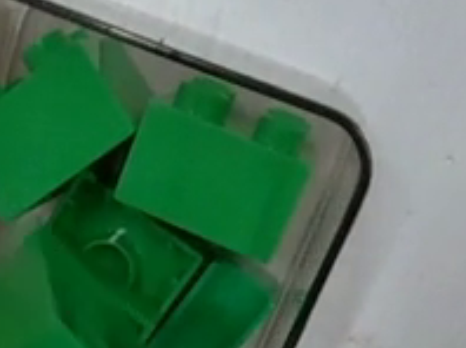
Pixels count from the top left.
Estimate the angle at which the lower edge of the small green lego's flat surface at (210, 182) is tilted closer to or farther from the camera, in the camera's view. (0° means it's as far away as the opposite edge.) 7° farther
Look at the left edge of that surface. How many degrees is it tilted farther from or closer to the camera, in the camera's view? 5° farther
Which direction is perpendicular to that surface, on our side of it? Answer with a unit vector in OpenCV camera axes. x=-0.07, y=0.12, z=-0.99
